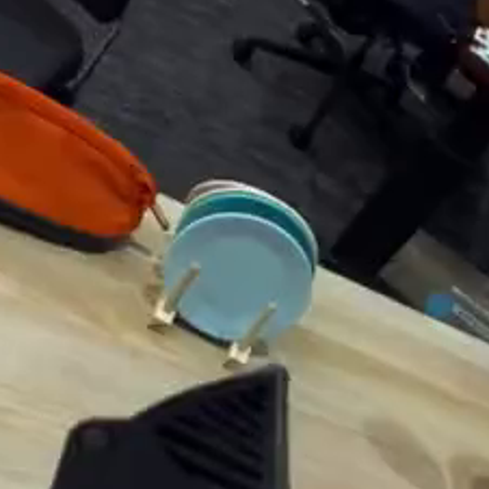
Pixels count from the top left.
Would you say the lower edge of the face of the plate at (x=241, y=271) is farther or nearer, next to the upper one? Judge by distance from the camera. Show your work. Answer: Normal (right, down, forward): x=-0.11, y=0.50, z=-0.86
Result: farther
